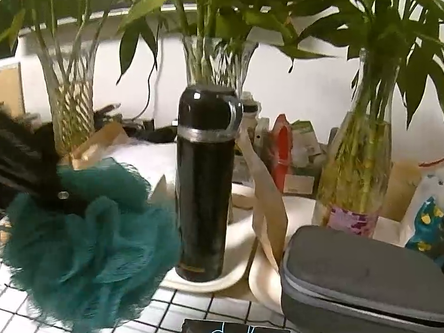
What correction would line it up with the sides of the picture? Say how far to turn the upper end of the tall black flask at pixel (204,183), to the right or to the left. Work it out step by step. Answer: Ends: upper (207,85); lower (202,281)
Result: Turn it 1 deg left.
